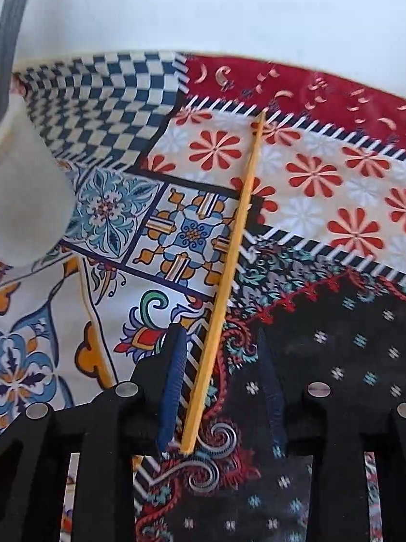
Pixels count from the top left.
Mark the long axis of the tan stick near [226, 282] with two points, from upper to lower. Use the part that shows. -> [263, 109] and [185, 453]
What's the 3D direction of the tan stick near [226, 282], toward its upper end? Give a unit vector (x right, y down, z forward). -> (0.24, -0.92, 0.31)
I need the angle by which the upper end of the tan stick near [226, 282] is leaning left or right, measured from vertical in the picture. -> Right by 13°.
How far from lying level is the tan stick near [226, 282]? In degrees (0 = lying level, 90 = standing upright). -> 1°.
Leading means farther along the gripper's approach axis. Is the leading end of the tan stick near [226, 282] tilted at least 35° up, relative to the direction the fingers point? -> Yes.
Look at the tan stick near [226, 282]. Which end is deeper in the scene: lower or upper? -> The upper end.
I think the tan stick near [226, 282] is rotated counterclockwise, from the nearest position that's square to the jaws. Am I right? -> No.
